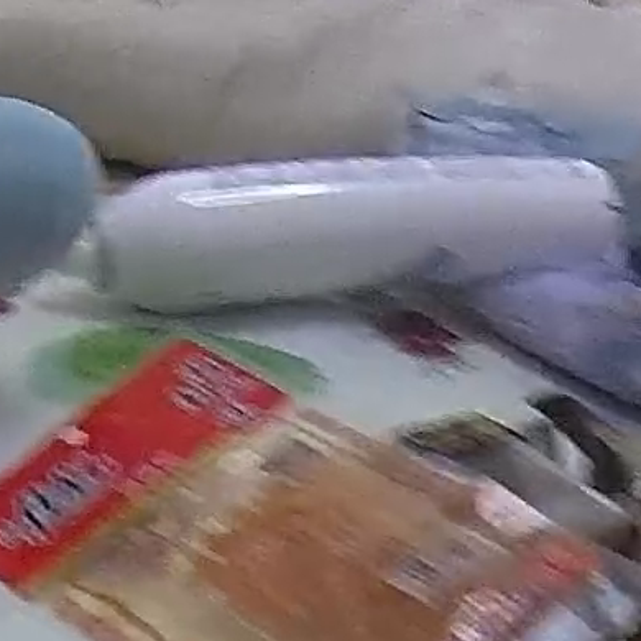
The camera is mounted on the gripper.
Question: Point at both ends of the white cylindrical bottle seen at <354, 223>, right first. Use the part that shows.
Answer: <621, 210> and <89, 262>

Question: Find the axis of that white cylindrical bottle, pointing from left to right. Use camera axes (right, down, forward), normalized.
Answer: x=0.94, y=-0.12, z=0.31

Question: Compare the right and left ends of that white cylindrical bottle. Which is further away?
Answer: Right

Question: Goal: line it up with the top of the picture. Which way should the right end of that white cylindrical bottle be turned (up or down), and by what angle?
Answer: Turn it down by 6 degrees

